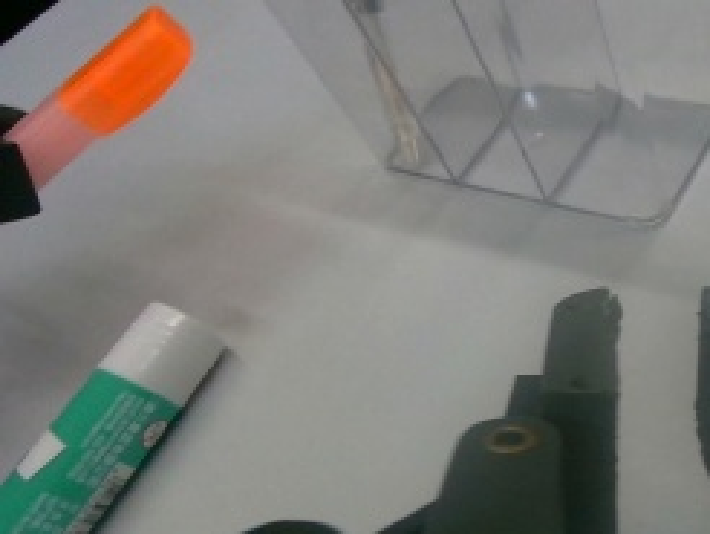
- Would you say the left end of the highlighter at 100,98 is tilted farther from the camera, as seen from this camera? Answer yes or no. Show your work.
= Ends: left 12,173; right 182,28
Axis, right to left (right, down, forward): x=-0.72, y=0.63, z=0.29
Result: Yes.
